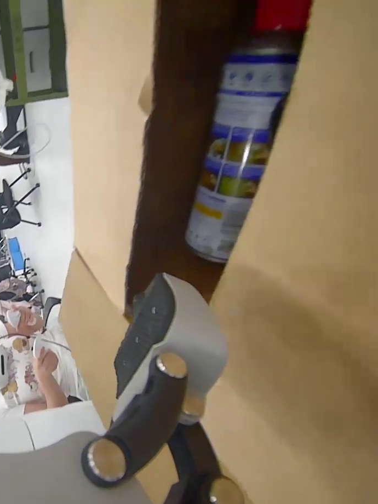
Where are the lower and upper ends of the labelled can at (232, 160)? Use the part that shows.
(202, 258) and (260, 38)
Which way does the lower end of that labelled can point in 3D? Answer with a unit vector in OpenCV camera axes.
(-0.18, 0.77, 0.62)
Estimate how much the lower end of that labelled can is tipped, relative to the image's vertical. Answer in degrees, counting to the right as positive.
-15
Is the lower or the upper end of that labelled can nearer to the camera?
the upper end
